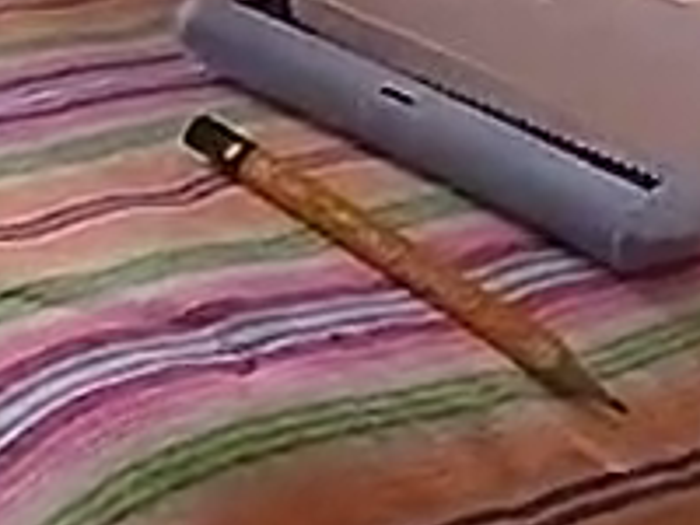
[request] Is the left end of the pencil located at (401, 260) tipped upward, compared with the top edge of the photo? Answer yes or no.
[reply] Yes.
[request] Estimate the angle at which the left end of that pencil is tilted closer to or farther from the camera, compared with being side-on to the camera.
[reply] Farther from the camera by 36°.
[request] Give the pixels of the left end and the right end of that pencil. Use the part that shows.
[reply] (183, 129) and (612, 401)
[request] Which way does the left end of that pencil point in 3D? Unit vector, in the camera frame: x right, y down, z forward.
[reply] x=-0.69, y=-0.42, z=0.60
